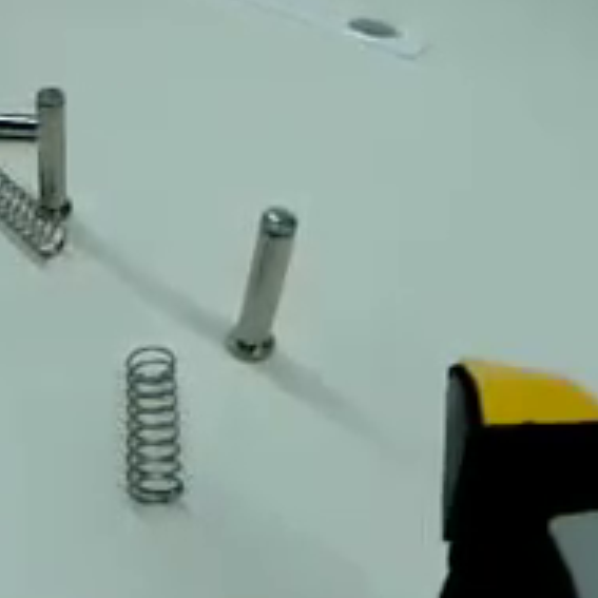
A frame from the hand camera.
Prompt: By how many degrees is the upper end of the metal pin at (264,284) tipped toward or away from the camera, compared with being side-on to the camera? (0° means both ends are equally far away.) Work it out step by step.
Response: Ends: upper (282,208); lower (245,360)
Axis, lower to upper (right, down, forward): (0.19, -0.70, -0.68)
Result: 43° toward the camera.

